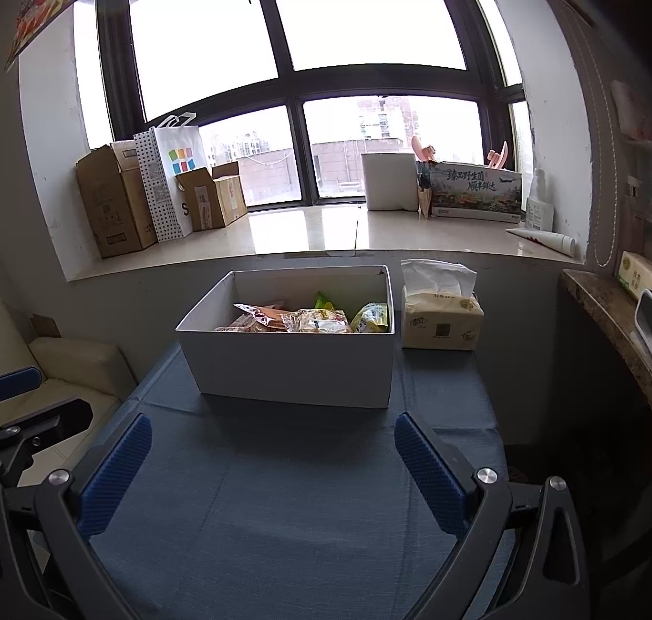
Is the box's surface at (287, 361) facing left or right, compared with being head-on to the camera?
left
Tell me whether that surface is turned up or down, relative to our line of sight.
down
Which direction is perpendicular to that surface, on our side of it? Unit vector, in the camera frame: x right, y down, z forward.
(-0.13, 0.49, -0.86)
